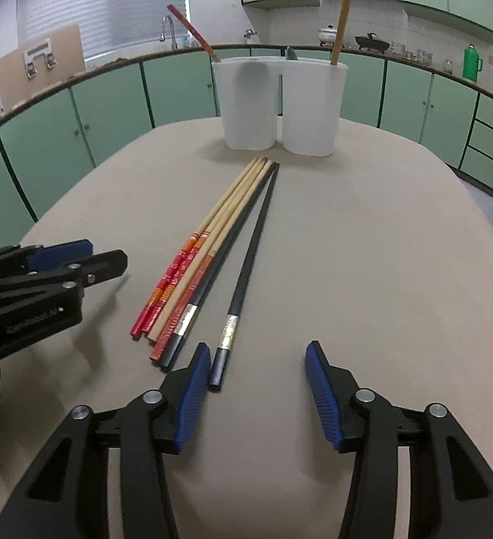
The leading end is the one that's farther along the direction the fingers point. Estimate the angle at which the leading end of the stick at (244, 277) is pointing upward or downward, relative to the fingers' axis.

36 deg up

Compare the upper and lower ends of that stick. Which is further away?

Upper

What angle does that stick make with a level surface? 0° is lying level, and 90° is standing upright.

0 deg

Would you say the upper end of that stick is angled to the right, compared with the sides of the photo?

Yes

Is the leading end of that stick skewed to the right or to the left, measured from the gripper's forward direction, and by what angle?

13 deg right

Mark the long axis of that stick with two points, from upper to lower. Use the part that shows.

(278, 164) and (213, 390)

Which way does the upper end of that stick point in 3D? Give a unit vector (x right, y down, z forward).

x=0.21, y=-0.73, z=0.65

